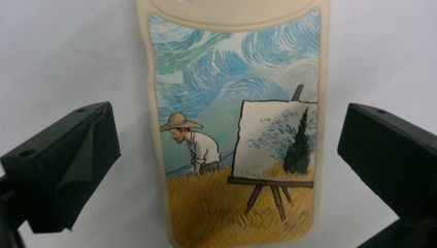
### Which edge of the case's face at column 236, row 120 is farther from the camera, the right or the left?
The right edge.

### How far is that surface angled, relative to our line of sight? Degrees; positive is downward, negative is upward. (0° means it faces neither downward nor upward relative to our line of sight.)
11

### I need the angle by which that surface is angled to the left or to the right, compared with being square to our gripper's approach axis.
To the right by 5°.

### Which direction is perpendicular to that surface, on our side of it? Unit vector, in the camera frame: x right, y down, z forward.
(0.08, 0.20, -0.98)

